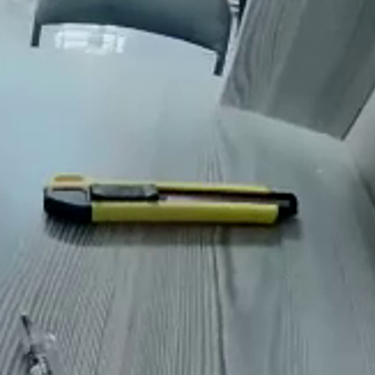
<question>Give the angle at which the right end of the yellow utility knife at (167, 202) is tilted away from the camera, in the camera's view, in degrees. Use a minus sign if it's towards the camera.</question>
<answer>22</answer>
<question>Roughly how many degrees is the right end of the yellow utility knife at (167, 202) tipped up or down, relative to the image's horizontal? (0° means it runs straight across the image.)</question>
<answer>down by 3°</answer>
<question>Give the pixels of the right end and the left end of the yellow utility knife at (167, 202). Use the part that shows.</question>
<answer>(297, 211) and (44, 199)</answer>
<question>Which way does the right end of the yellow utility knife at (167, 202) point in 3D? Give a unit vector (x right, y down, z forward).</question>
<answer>[0.92, 0.06, 0.38]</answer>
